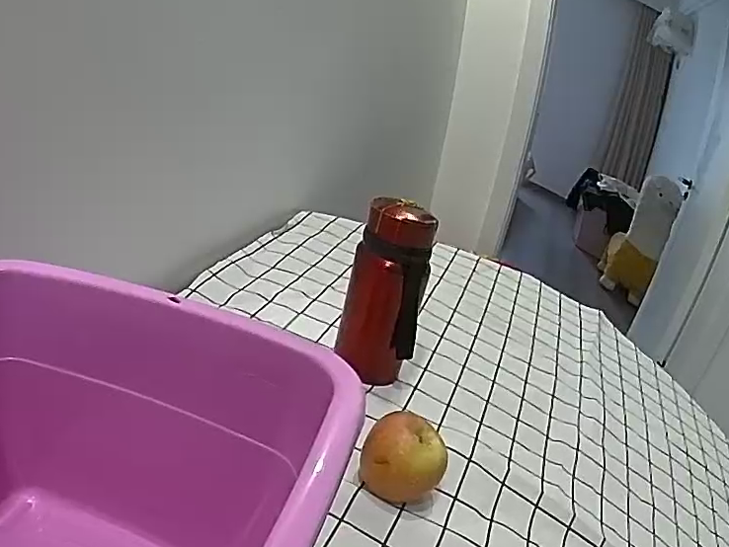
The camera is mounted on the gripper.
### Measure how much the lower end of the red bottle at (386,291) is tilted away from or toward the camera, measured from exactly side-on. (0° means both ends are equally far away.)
19° away from the camera.

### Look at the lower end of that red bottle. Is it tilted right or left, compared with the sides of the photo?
Left.

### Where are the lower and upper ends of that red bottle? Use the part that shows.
(364,382) and (405,200)

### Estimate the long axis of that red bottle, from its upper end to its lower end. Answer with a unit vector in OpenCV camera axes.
x=-0.22, y=0.93, z=0.31

